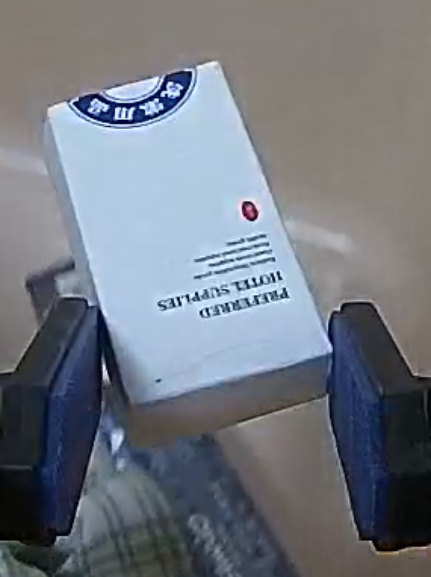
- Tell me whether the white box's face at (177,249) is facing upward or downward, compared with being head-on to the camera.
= up
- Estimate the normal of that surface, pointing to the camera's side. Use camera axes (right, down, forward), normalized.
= (-0.07, -0.51, -0.86)
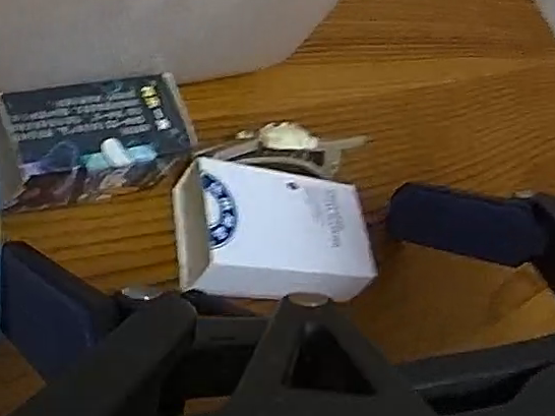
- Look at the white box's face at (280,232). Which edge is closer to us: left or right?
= left
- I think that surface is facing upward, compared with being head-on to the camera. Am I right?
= yes
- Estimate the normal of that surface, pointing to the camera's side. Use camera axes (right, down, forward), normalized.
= (0.59, -0.45, -0.67)
